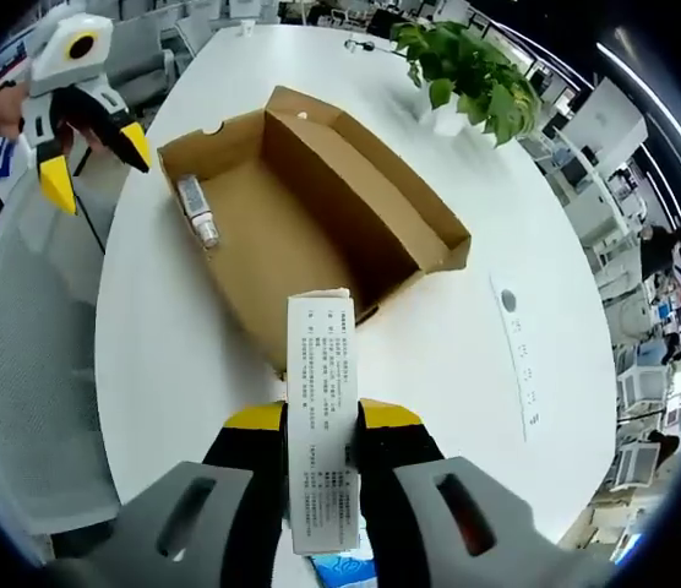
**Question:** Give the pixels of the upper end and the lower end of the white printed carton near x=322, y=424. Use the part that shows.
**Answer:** x=318, y=288 and x=327, y=555

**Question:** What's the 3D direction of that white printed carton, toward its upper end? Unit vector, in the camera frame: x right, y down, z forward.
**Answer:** (-0.06, -0.93, 0.37)

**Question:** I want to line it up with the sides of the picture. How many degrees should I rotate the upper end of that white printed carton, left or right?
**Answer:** Turn it 2 degrees right

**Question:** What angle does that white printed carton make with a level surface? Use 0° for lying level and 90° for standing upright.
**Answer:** 1 degree

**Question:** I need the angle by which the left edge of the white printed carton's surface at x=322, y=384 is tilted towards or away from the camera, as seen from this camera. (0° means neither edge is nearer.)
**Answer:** 3 degrees towards the camera

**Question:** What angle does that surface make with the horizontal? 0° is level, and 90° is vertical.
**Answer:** 7 degrees

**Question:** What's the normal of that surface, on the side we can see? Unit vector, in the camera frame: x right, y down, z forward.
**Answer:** (0.11, -0.39, -0.92)

